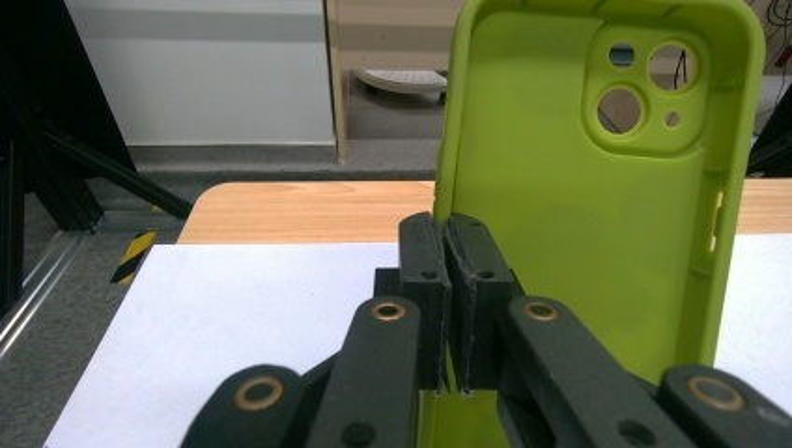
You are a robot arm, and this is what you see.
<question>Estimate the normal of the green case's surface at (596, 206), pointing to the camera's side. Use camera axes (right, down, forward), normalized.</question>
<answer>[-0.01, 0.07, -1.00]</answer>
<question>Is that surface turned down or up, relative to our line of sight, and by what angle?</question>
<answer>Down by 2°</answer>
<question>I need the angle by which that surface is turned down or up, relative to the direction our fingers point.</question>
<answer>Up by 14°</answer>
